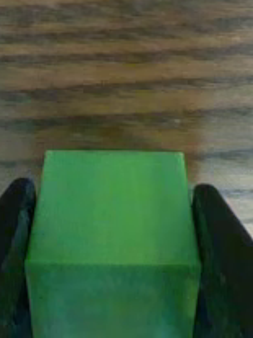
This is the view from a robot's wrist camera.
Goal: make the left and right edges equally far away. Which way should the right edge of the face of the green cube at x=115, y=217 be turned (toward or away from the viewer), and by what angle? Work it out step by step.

Normal (right, down, forward): [0.03, -0.69, -0.72]
Result: turn it toward the viewer by 1°

